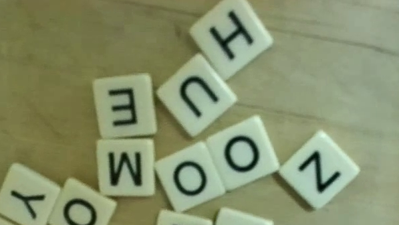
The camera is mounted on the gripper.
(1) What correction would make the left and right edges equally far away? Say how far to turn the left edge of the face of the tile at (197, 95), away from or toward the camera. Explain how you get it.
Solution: Normal (right, down, forward): [-0.08, 0.03, -1.00]
Result: turn it 5° toward the camera
